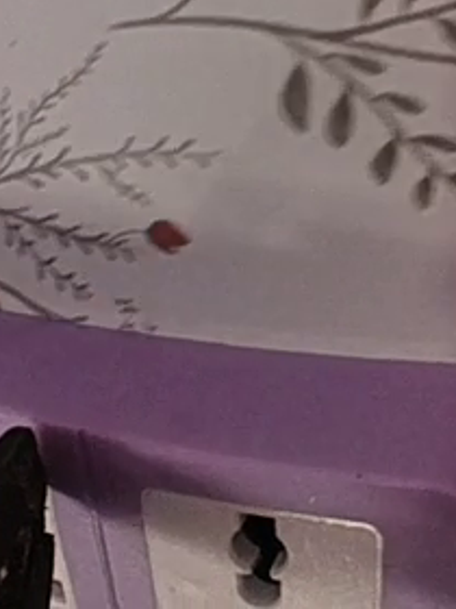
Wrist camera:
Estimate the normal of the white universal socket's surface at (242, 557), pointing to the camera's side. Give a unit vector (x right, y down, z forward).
[-0.33, 0.38, -0.86]
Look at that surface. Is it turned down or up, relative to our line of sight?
down
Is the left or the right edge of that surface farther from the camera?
left
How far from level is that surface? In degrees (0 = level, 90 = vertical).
2 degrees
